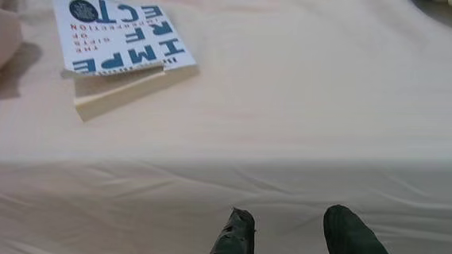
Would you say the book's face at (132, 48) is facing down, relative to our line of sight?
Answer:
no
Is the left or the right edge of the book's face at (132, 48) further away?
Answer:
the left edge
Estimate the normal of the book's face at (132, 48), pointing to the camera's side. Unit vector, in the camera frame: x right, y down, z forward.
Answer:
x=-0.07, y=-0.78, z=-0.63
